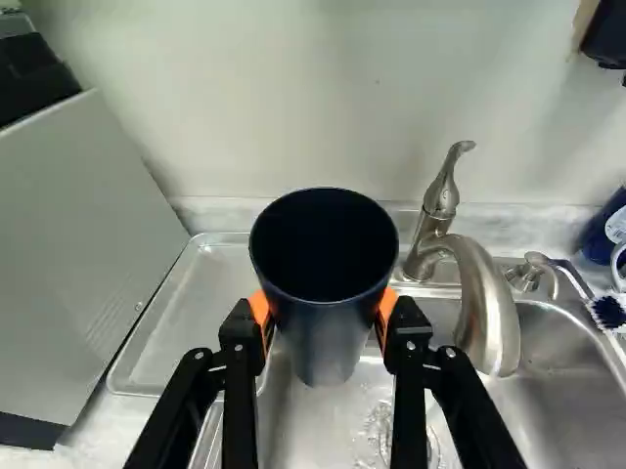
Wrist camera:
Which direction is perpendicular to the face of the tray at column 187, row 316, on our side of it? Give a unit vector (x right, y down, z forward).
[-0.06, -0.73, -0.69]
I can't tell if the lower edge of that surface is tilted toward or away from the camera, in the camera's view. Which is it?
toward the camera
